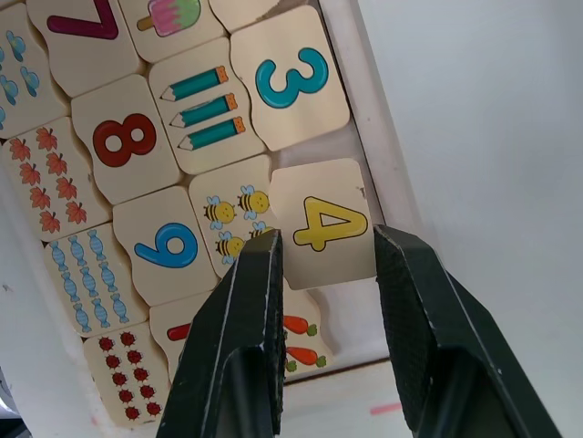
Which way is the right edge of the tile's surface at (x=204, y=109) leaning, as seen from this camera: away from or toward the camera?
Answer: Toward
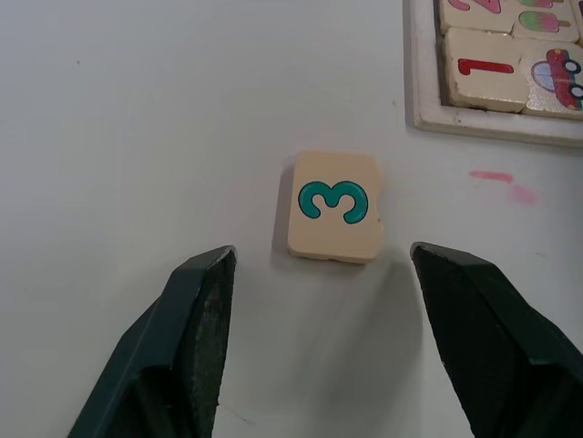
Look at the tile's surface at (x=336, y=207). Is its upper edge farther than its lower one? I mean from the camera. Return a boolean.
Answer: True
